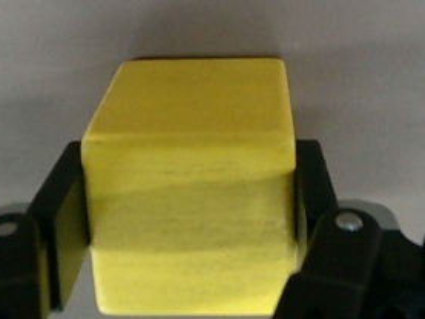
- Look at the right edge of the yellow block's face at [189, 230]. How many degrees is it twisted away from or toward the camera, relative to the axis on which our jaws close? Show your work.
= Normal (right, down, forward): x=-0.07, y=0.49, z=-0.87
Line between the fingertips: x=1.00, y=-0.01, z=-0.03
Result: toward by 3°
